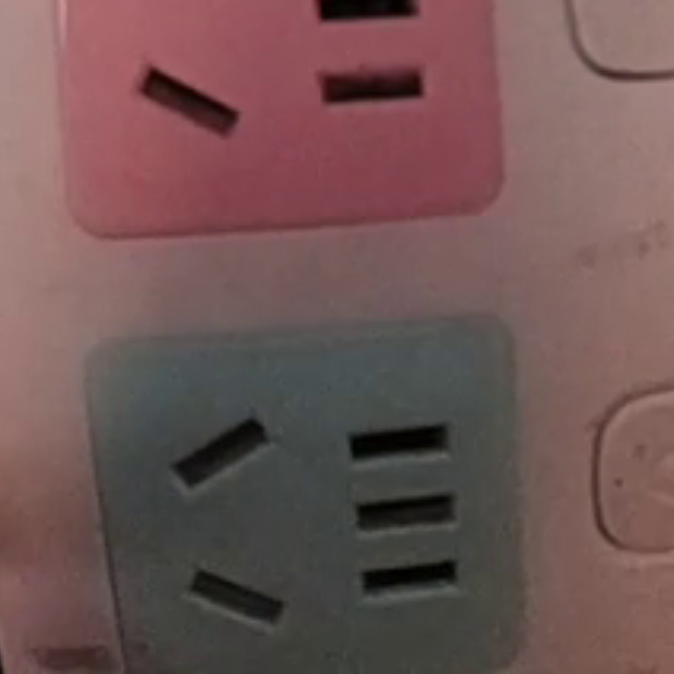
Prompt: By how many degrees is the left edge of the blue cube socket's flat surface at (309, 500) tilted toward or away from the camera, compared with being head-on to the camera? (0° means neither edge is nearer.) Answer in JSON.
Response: {"direction": "toward", "degrees": 2}

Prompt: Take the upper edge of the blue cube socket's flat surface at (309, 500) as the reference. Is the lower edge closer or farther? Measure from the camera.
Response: Farther.

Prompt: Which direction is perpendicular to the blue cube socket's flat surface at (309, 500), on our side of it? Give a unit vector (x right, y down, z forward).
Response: [0.05, 0.26, -0.97]

